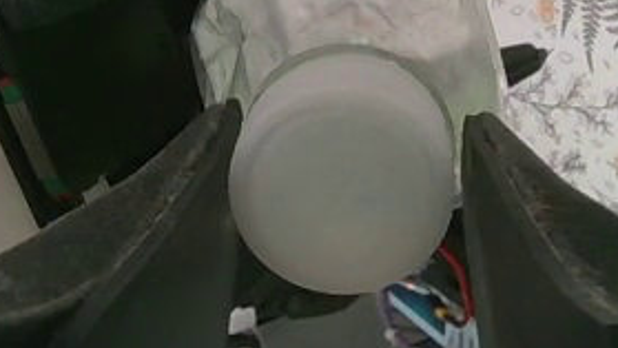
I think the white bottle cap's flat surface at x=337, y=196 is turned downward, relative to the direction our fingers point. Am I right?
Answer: No.
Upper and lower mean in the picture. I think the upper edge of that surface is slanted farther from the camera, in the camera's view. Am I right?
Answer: No.
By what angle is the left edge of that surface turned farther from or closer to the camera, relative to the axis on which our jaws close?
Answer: Closer to the camera by 4°.
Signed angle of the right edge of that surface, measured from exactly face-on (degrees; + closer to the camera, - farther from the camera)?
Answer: -2
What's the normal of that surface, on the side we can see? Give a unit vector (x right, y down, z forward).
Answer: (0.00, 0.39, -0.92)
